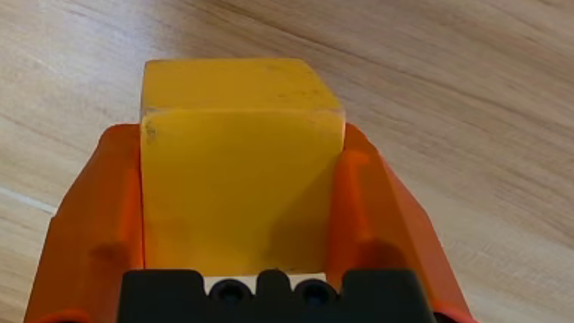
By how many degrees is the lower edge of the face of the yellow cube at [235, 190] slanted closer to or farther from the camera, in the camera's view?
Farther from the camera by 30 deg.
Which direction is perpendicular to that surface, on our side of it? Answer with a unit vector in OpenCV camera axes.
(0.18, 0.45, -0.87)
